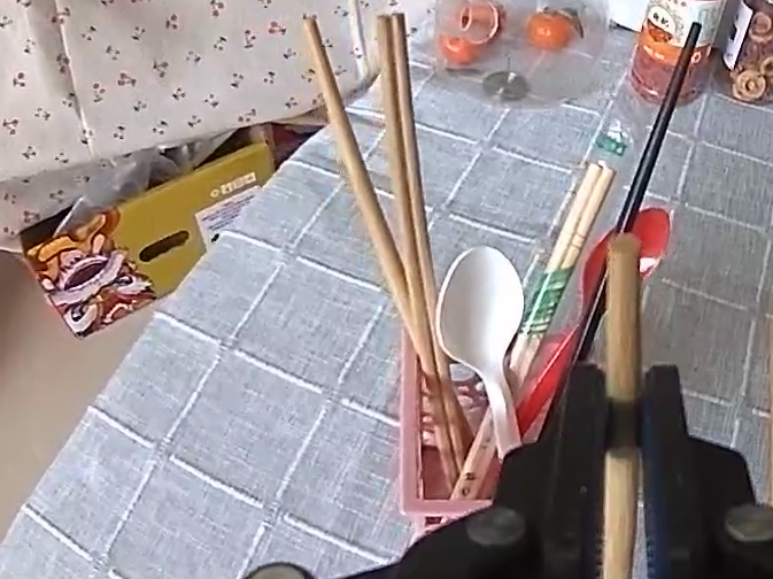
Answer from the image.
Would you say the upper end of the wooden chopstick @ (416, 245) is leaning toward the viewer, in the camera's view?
Yep

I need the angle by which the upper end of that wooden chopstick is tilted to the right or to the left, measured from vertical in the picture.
Left by 8 degrees

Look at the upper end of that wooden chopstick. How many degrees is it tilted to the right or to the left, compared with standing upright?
Left by 6 degrees

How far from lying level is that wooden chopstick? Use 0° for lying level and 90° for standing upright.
72 degrees

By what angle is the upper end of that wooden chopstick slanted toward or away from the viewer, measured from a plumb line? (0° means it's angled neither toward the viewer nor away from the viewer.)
Away by 17 degrees

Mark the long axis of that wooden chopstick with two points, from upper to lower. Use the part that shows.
(390, 14) and (458, 473)

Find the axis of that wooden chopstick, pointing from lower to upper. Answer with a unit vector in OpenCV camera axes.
(-0.15, -0.80, -0.58)

